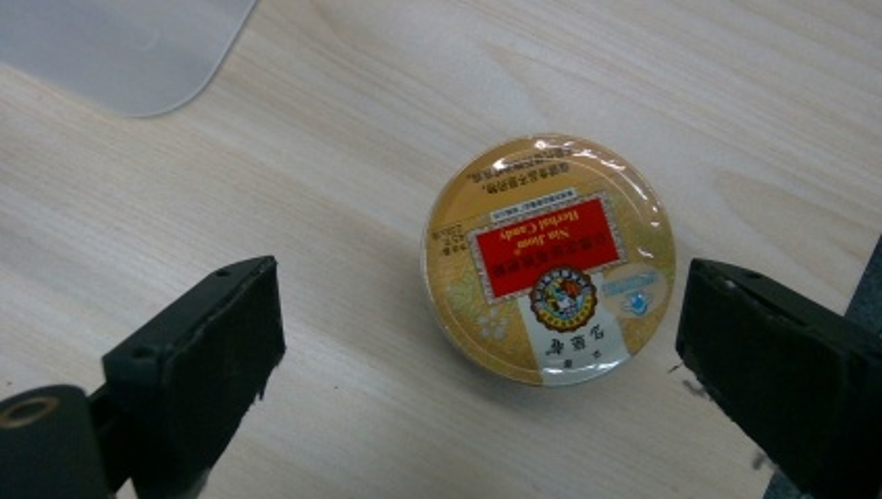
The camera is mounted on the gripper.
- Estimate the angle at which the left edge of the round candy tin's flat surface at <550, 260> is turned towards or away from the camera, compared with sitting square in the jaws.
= 0 degrees
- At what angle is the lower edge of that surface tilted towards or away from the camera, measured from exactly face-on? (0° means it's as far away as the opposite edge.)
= 2 degrees towards the camera
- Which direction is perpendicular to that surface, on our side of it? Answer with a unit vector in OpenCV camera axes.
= [0.01, -0.06, -1.00]
